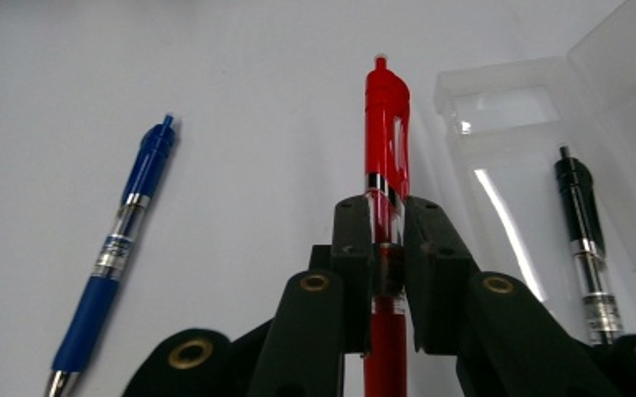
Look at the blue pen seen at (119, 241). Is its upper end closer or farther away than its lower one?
farther away
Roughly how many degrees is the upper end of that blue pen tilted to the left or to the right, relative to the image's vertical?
to the right by 22 degrees
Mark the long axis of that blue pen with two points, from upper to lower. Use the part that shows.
(169, 115) and (58, 396)
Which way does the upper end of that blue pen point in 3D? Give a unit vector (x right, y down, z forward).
[0.14, -0.90, 0.42]
